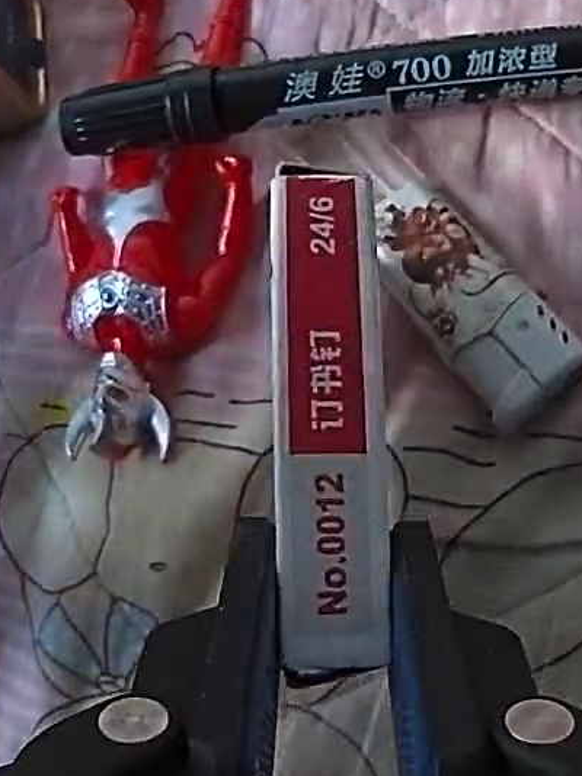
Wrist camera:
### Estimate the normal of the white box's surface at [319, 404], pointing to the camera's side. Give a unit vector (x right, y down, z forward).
x=0.07, y=-0.25, z=-0.96

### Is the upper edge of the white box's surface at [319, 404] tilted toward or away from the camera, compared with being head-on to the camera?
away

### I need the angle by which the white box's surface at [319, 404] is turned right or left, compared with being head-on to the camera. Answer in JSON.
{"direction": "right", "degrees": 6}

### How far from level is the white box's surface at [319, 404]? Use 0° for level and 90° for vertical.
25°

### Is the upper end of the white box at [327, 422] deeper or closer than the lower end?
deeper

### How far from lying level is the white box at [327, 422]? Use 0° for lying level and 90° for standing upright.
1°

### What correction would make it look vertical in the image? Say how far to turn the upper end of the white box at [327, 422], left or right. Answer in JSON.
{"turn": "right", "degrees": 1}

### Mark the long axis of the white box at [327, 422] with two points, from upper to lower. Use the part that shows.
[322, 169] and [332, 674]

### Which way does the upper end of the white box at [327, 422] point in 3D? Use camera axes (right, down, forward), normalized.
x=-0.01, y=-0.97, z=0.25

